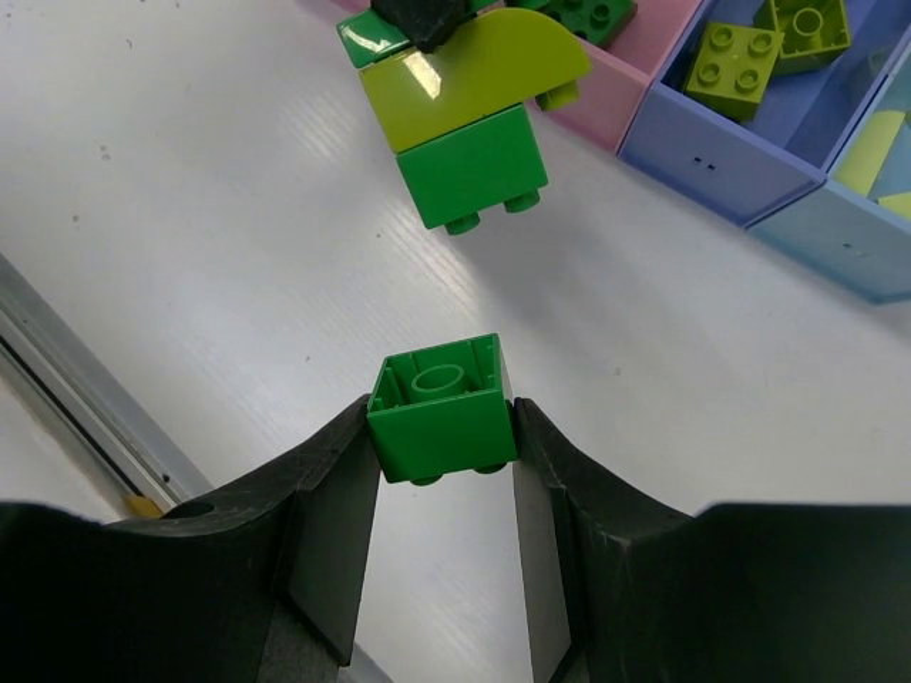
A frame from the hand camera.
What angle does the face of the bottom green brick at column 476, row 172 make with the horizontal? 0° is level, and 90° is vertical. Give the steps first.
Normal (right, down, forward): x=-0.09, y=0.51, z=-0.86
Up: x=-0.11, y=-0.04, z=-0.99
Result: 33°
